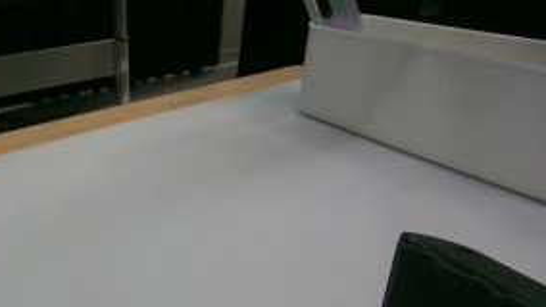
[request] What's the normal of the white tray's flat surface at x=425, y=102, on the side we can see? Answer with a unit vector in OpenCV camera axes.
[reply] x=-0.65, y=0.27, z=-0.71
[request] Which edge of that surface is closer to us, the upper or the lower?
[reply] Upper.
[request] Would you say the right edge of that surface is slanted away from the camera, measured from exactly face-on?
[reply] No.
